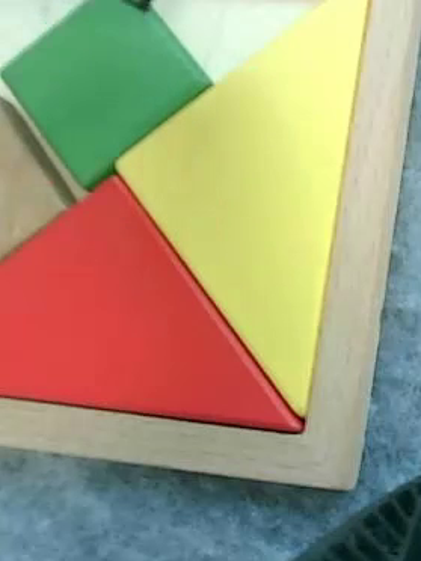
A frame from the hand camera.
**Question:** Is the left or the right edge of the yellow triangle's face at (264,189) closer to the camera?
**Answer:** the right edge

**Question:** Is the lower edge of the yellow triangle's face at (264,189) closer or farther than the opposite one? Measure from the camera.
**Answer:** closer

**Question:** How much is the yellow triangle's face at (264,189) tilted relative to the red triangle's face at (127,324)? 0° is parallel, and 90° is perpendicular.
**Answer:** 1 degree

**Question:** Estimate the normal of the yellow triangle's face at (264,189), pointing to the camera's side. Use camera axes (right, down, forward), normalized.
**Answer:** x=-0.44, y=-0.24, z=-0.87

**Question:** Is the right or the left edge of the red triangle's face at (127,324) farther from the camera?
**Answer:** the left edge

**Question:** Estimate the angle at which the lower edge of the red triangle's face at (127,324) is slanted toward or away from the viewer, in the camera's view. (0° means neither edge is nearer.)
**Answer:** toward the viewer by 12 degrees

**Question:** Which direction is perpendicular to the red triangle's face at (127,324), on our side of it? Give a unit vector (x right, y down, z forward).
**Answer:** x=-0.46, y=-0.23, z=-0.86

